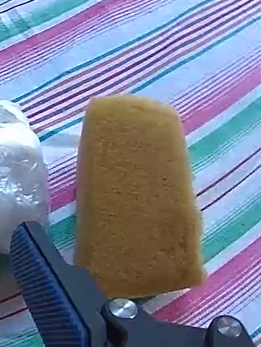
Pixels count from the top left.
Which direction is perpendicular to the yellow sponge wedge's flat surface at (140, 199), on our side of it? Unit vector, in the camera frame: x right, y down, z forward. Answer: x=0.16, y=-0.23, z=-0.96
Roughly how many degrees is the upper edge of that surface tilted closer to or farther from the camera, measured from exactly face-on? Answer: farther from the camera by 10 deg
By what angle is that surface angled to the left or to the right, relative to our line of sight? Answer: to the right by 11 deg
